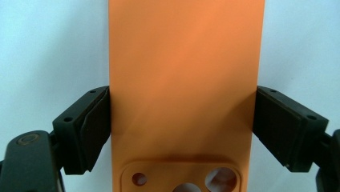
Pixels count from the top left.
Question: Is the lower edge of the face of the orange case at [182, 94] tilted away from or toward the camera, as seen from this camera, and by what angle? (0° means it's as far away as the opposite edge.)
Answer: away from the camera by 7 deg

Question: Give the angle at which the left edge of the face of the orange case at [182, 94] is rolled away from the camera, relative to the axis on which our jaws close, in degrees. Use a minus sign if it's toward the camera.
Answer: -1

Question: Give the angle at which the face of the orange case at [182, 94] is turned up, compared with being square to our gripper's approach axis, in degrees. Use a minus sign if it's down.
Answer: 10

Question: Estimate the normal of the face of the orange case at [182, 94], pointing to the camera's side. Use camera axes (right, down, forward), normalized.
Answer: (0.02, 0.14, -0.99)

